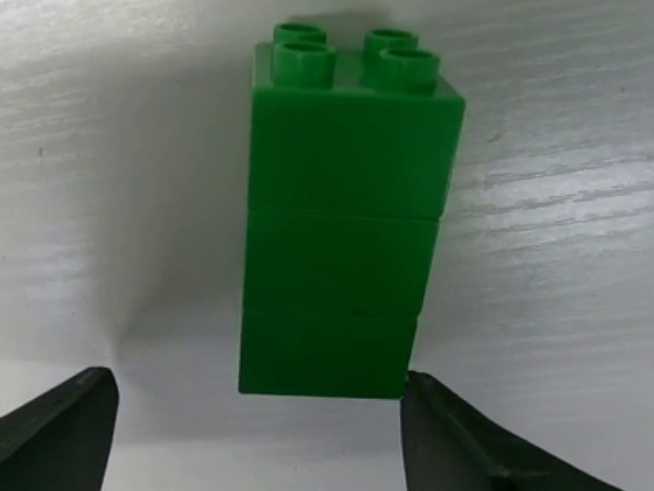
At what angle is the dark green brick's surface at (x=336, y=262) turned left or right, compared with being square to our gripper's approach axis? 0°.
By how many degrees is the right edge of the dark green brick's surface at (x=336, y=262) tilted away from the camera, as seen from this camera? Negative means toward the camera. 5
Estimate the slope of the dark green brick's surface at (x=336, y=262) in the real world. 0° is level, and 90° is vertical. 2°.
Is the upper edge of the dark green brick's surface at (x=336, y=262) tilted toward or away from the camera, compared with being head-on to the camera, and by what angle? Toward by 28°.
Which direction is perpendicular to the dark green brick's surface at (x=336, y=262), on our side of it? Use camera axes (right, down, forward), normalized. (0.06, 0.44, -0.89)
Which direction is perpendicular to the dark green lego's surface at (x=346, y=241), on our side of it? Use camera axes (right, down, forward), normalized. (0.06, 0.43, -0.90)
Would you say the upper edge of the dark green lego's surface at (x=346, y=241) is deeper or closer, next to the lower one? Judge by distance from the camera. Closer.
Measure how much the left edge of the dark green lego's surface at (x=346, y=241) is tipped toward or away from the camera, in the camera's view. Toward by 6°.
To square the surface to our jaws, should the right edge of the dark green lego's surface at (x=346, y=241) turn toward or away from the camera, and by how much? 0°.
